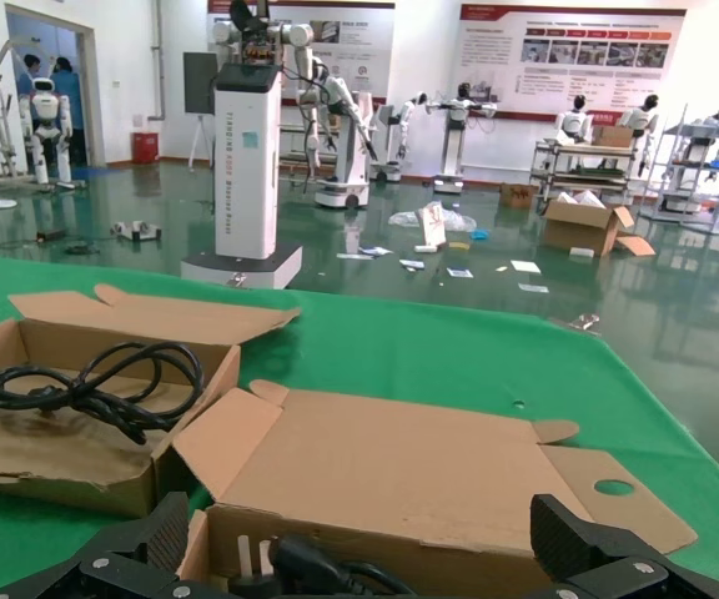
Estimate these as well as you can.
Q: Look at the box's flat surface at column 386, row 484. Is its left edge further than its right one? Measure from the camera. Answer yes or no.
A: No.
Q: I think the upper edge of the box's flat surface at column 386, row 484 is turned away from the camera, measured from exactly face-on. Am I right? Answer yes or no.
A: Yes.
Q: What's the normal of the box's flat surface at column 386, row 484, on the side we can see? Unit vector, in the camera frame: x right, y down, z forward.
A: [0.12, -0.98, -0.15]
